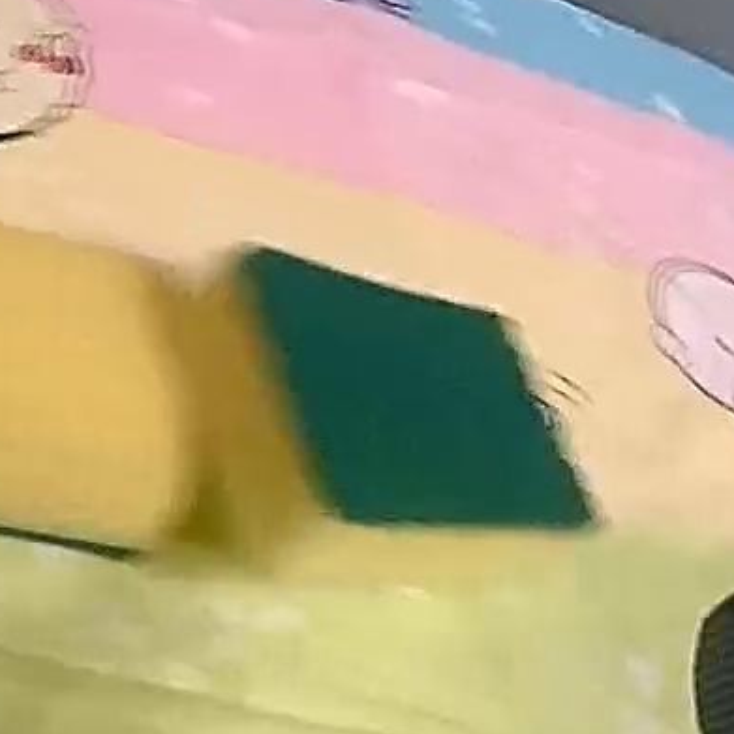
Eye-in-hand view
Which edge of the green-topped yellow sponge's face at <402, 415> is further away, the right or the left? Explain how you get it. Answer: Normal (right, down, forward): x=0.65, y=-0.54, z=-0.54
Result: Right.
